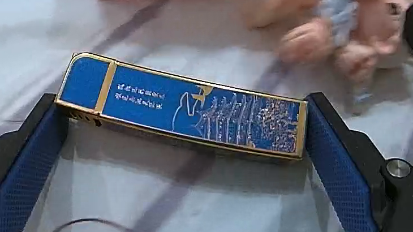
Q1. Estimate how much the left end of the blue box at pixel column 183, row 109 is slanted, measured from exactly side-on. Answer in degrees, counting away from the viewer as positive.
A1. 0

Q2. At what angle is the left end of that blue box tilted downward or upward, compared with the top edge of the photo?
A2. 12 degrees up

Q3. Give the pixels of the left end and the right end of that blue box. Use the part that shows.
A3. column 61, row 78 and column 307, row 131

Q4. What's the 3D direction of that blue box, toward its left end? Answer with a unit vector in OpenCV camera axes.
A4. (-0.98, -0.21, -0.06)

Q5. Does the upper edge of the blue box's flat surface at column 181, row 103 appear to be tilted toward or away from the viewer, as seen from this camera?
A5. away

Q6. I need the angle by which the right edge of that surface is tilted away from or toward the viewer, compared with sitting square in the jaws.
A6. 2 degrees away

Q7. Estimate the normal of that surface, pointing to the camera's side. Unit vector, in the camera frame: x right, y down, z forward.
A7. (0.11, -0.21, -0.97)

